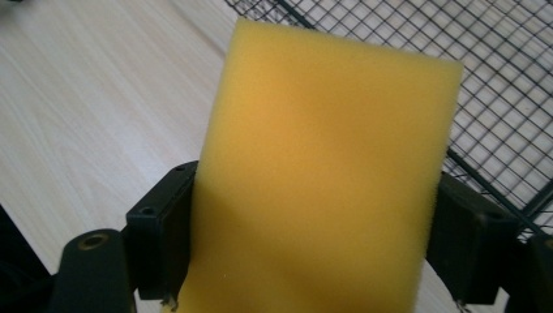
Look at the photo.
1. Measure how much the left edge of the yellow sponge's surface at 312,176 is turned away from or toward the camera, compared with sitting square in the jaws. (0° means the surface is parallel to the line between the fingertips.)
4 deg away.
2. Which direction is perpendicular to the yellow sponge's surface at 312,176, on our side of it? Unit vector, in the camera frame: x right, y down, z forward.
x=-0.06, y=0.02, z=-1.00
